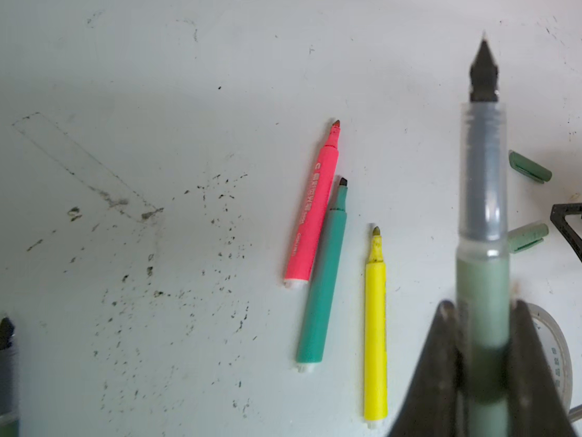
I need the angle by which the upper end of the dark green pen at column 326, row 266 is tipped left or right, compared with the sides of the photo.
10 deg right

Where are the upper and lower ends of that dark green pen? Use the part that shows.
column 342, row 177 and column 307, row 372

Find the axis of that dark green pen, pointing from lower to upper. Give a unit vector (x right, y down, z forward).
[0.17, -0.97, 0.20]

